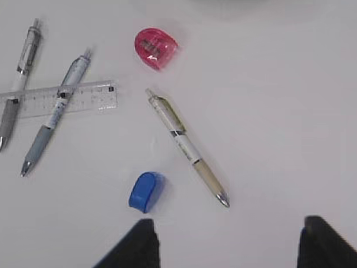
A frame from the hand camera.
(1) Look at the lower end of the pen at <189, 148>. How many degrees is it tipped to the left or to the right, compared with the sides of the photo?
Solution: right by 33°
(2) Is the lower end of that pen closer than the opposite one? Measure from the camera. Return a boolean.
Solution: true
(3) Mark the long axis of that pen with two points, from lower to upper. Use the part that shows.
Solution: <228, 207> and <149, 87>
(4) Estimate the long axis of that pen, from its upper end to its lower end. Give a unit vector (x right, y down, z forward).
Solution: (0.52, 0.80, -0.28)
